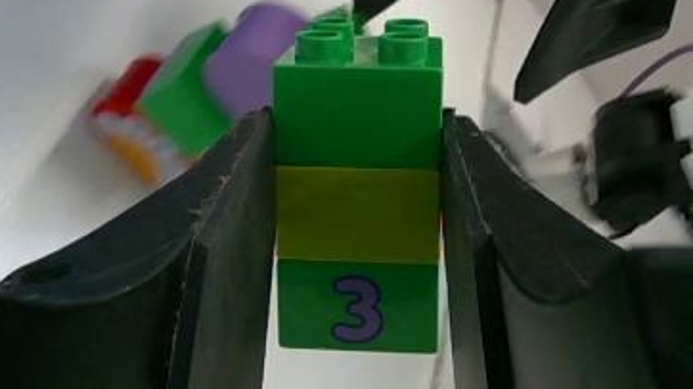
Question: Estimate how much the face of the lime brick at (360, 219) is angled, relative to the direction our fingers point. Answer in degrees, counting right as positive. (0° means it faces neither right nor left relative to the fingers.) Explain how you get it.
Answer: Normal (right, down, forward): (-0.12, 0.36, -0.93)
Fingers: (0.03, -0.88, 0.47)
Result: -5

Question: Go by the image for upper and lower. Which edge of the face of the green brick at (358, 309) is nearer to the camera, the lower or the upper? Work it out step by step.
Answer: Normal (right, down, forward): (-0.15, 0.36, -0.92)
Result: Upper.

